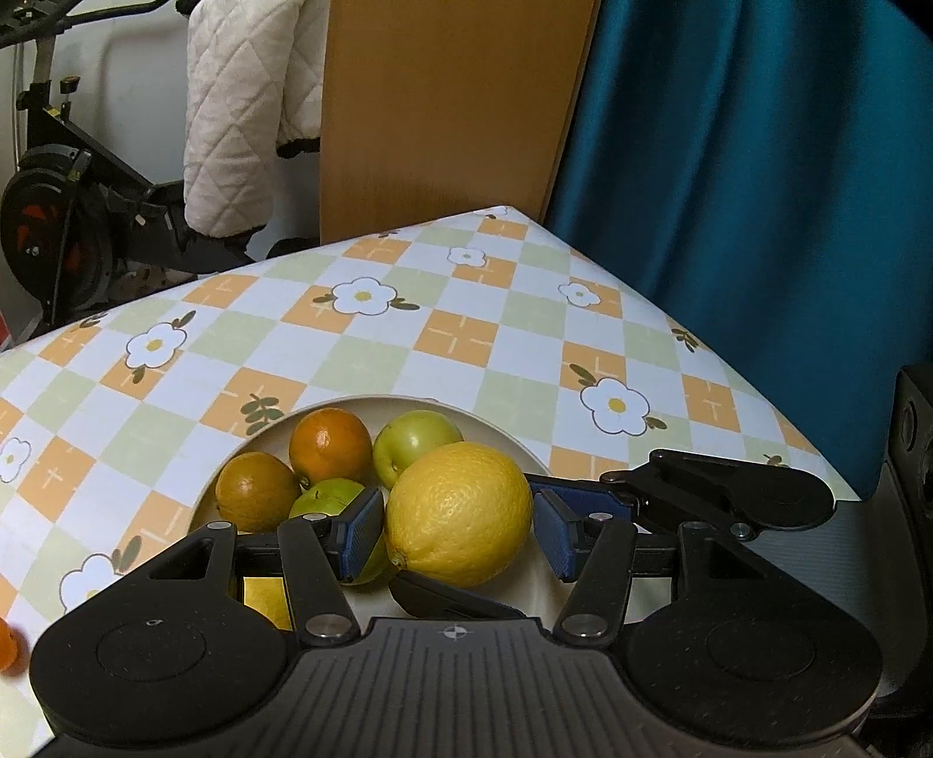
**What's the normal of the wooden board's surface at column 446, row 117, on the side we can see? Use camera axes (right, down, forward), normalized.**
(0.10, 0.73, -0.68)

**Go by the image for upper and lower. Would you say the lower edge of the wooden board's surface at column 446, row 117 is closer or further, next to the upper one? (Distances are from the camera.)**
further

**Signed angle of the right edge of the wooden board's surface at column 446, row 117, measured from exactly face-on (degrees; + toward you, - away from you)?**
-4

